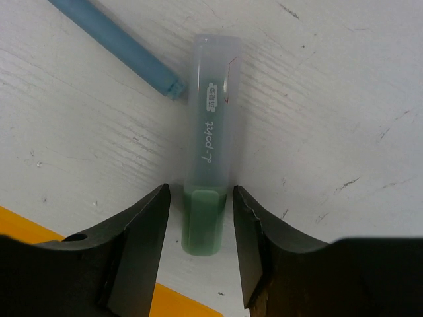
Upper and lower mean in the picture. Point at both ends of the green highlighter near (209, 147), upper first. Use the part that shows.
(218, 35) and (200, 255)

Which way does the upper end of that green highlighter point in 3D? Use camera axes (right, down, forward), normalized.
x=0.08, y=-0.97, z=-0.23

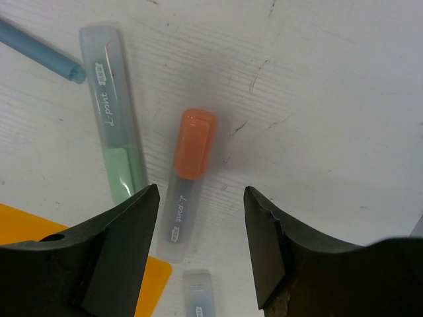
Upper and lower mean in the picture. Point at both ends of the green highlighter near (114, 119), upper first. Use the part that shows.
(98, 26) and (129, 201)

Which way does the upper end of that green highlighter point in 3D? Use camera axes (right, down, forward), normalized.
x=-0.08, y=-0.97, z=-0.24

